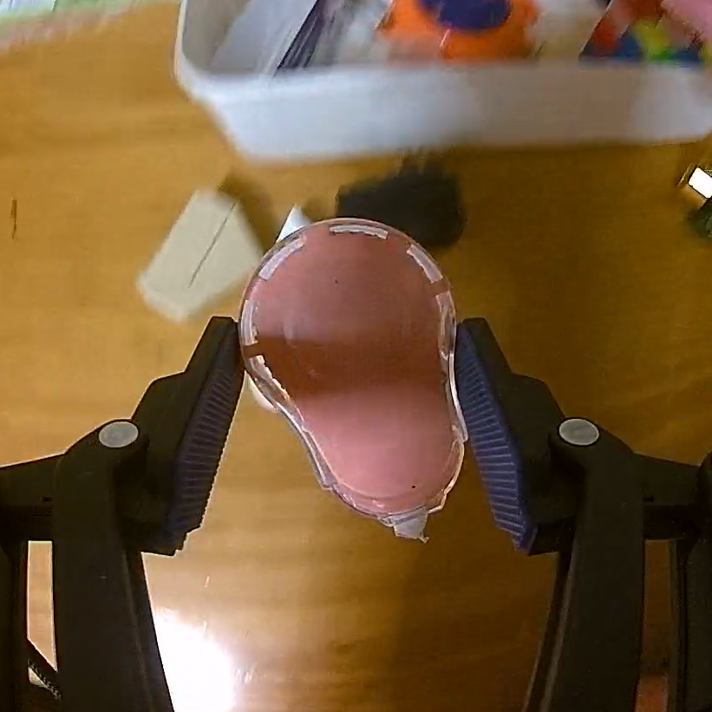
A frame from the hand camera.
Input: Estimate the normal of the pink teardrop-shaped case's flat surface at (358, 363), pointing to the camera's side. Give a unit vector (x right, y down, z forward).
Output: x=0.13, y=0.15, z=-0.98
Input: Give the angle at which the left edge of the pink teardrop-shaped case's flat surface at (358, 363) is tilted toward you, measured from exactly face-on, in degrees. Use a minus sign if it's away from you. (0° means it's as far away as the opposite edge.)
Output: 8
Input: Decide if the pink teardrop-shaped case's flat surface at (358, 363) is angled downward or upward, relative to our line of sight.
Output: Down
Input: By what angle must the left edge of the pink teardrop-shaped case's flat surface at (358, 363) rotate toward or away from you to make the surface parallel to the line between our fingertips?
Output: Turn it away from me by 5°
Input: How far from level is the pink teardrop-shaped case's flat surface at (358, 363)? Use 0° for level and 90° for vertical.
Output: 16°
